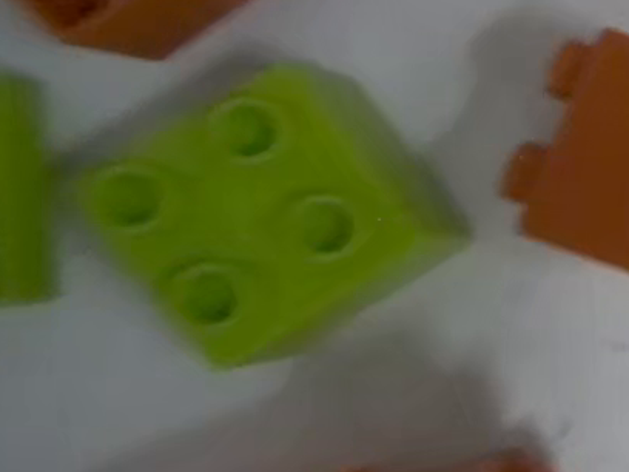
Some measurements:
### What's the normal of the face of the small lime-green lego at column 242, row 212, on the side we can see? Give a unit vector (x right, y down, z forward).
x=-0.42, y=0.03, z=-0.91

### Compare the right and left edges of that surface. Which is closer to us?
Right.

